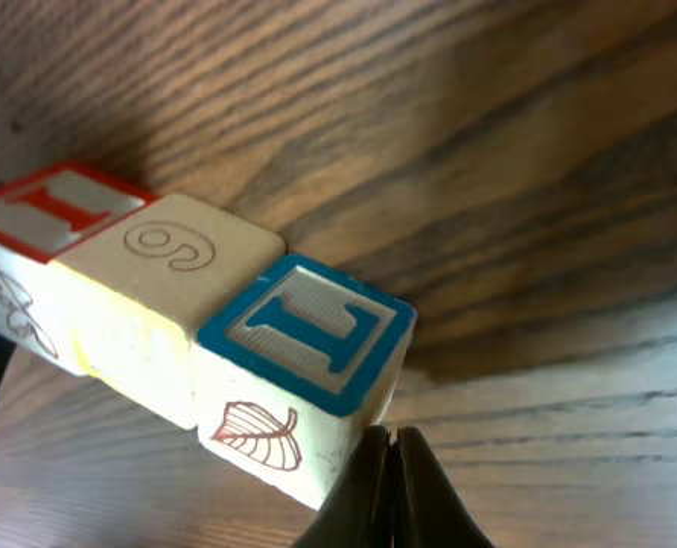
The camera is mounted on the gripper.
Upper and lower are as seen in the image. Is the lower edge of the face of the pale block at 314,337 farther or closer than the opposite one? closer
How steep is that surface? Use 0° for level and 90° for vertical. 86 degrees
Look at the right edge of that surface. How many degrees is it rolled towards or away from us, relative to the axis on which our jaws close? 10 degrees away from us
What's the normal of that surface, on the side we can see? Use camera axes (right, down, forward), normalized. [0.11, -0.72, -0.69]
